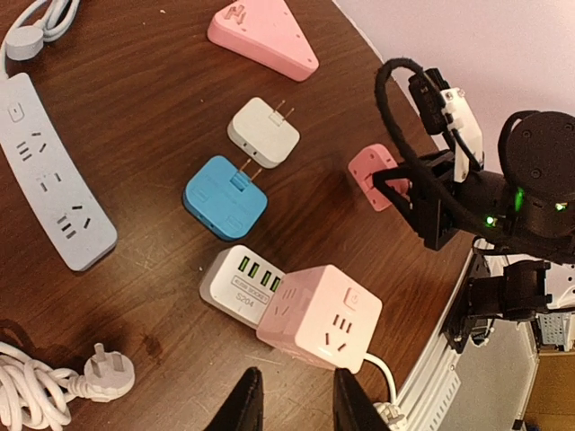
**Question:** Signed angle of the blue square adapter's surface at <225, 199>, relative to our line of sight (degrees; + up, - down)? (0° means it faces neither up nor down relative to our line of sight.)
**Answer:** 18

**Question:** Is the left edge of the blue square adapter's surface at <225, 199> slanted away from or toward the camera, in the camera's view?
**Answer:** toward

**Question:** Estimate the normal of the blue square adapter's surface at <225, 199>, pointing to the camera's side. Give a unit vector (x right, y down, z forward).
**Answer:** [0.50, -0.24, -0.83]

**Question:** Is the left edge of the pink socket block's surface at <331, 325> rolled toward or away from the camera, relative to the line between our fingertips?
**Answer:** toward

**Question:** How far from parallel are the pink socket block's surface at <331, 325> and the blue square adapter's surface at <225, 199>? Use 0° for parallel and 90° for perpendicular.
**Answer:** 2 deg

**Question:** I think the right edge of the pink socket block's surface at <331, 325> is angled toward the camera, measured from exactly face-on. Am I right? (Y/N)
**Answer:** N

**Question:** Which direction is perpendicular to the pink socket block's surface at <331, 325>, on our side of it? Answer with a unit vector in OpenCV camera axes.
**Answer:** [0.48, -0.27, -0.84]

